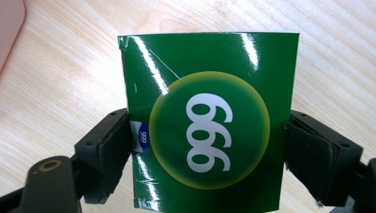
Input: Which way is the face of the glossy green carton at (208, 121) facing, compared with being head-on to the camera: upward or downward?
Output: down
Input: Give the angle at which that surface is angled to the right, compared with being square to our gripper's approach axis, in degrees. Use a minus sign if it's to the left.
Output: -4
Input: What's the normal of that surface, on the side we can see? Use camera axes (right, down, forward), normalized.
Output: (-0.06, 0.21, -0.98)
